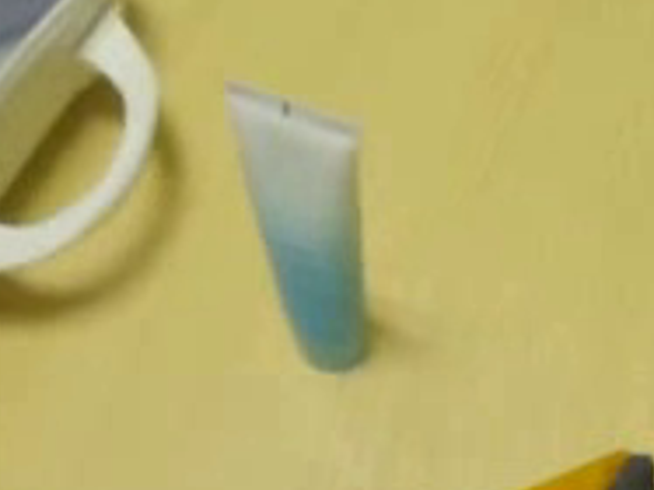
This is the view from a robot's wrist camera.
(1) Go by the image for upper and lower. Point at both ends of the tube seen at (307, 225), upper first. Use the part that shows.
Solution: (279, 78) and (344, 369)
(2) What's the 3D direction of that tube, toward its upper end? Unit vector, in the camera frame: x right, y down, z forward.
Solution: (-0.13, -0.71, -0.70)
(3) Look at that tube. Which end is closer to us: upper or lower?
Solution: upper
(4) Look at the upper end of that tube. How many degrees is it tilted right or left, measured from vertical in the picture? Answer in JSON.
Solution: {"direction": "left", "degrees": 12}
